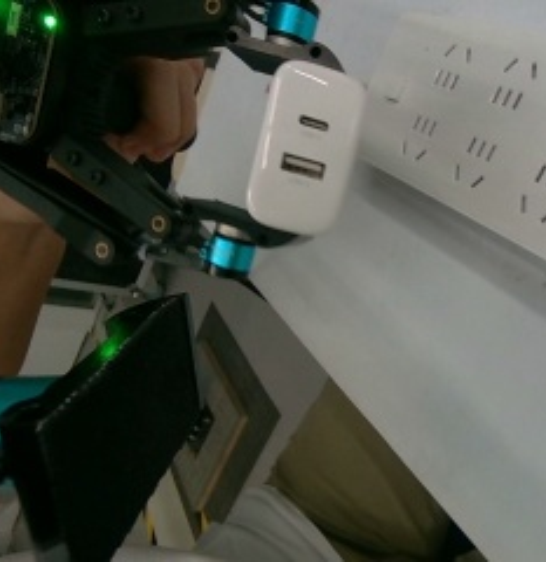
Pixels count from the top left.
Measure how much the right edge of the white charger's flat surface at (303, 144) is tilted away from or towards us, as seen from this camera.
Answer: towards by 1 deg
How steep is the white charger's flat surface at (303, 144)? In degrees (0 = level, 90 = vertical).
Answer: 57 deg
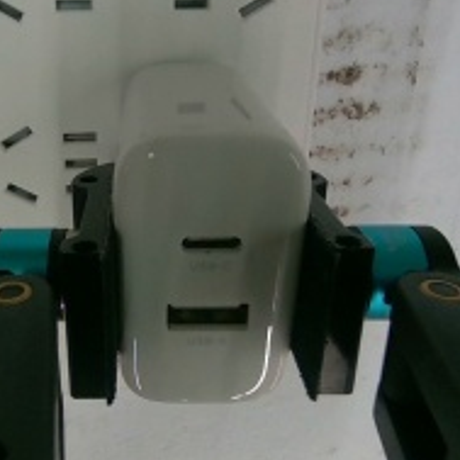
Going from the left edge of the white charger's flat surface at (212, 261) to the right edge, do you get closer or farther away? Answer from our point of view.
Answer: farther away
